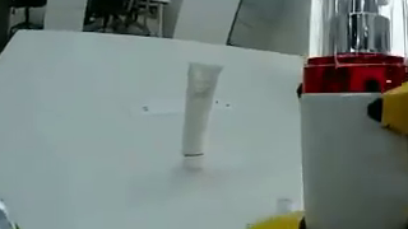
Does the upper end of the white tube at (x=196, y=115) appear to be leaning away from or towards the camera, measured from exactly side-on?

towards

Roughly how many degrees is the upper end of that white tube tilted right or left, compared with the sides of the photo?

right by 7 degrees

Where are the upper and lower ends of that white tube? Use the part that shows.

(x=204, y=62) and (x=192, y=169)

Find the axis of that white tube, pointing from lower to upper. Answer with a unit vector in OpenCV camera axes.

[0.13, -0.88, -0.45]

